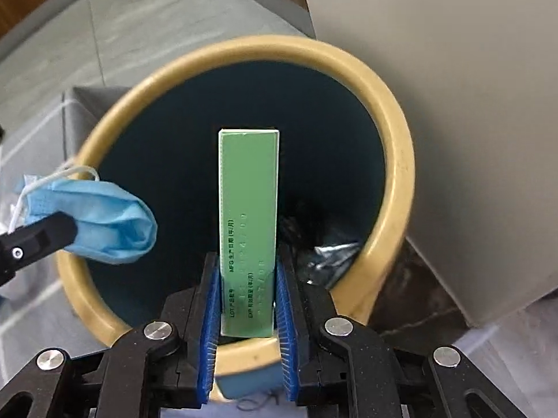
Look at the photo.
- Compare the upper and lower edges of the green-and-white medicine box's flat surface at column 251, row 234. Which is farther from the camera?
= lower
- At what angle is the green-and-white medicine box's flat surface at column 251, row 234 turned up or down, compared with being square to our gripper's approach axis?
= up by 3 degrees
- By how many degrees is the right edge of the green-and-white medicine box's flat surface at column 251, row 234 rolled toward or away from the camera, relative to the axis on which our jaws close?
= away by 3 degrees
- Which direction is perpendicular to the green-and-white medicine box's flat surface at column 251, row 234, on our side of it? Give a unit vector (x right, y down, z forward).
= (0.13, 0.30, -0.94)
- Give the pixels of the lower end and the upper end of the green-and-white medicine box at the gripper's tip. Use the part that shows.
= column 251, row 338 and column 245, row 129
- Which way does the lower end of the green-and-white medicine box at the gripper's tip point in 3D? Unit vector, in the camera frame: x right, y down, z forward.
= (0.00, 0.95, 0.31)
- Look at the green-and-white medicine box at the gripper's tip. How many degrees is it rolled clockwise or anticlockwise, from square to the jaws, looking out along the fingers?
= anticlockwise by 2 degrees
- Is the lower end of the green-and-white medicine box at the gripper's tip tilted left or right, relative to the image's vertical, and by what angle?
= right by 2 degrees
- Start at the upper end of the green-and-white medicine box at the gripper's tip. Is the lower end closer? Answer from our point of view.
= no
